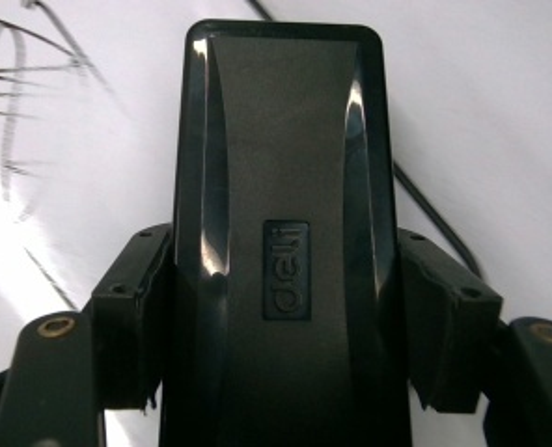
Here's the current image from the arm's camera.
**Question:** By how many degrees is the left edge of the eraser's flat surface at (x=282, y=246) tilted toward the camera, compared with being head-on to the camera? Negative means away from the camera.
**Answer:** 6

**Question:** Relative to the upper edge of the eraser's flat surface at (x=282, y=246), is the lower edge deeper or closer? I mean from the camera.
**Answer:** closer

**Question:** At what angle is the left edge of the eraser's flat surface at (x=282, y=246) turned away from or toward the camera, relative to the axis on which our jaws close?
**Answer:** 1° away

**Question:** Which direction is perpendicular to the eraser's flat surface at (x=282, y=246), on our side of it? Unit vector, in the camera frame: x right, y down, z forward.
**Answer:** x=0.08, y=-0.21, z=-0.97

